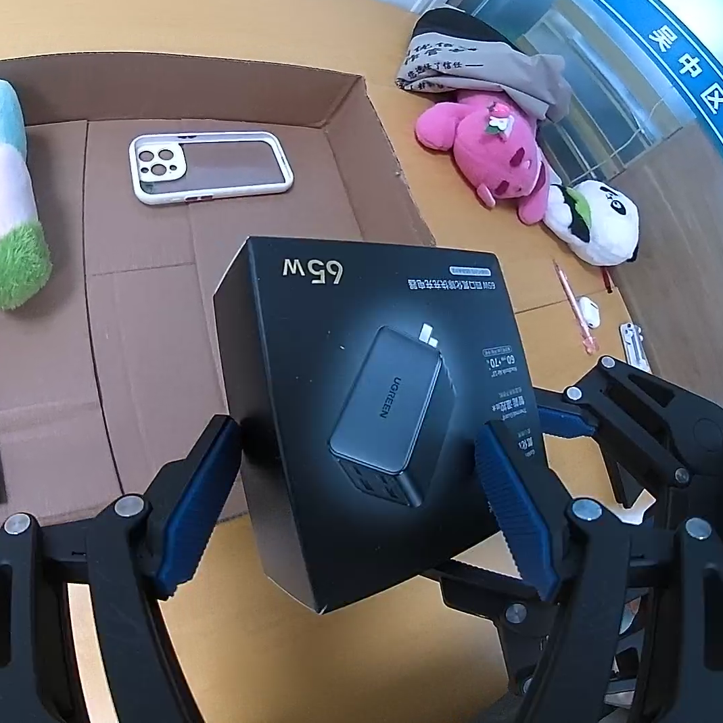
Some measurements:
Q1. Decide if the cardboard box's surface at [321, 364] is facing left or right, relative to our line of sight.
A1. right

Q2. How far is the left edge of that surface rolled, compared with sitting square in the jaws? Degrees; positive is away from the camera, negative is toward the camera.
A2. -26

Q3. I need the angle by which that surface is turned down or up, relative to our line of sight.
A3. 8° up

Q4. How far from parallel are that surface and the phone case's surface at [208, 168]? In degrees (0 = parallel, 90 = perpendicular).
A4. 9°

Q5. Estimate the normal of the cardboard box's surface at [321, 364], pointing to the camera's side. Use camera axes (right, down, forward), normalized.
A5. x=0.46, y=-0.13, z=-0.88

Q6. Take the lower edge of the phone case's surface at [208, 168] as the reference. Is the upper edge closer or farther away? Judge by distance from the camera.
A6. farther away

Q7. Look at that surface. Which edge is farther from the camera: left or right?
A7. the right edge

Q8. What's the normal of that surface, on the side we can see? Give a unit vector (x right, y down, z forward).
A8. x=0.50, y=-0.28, z=-0.82

